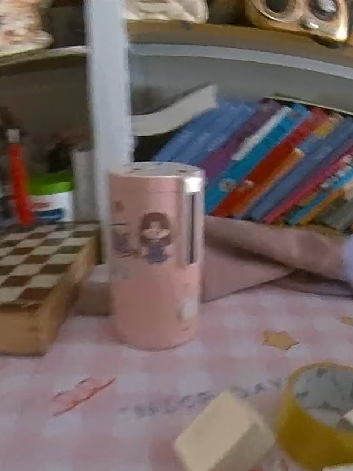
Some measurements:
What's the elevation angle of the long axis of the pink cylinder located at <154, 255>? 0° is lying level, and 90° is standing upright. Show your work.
Ends: upper <153, 162>; lower <154, 349>
Axis, lower to upper (right, down, forward): (0.02, -0.95, -0.31)
Up: (0.03, -0.95, -0.32)
Result: 90 deg
